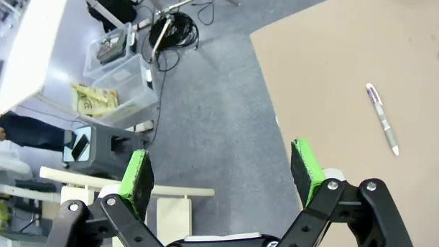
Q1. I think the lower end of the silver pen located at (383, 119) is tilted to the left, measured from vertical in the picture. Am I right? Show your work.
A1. Ends: lower (397, 155); upper (367, 83)
Result: no

